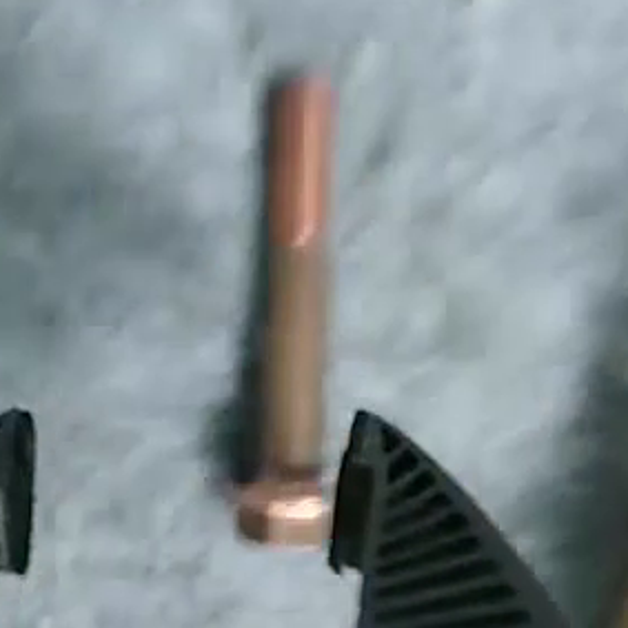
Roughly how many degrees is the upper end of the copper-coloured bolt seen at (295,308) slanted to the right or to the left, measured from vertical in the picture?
to the right by 2°
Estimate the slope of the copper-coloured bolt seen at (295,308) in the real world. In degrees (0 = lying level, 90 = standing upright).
5°
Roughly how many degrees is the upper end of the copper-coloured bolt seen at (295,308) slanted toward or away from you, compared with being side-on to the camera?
away from me by 8°
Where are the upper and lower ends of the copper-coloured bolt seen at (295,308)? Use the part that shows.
(305,76) and (286,545)
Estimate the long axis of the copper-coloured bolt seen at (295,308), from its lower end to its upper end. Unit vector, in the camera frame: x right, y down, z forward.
x=0.04, y=-0.99, z=0.13
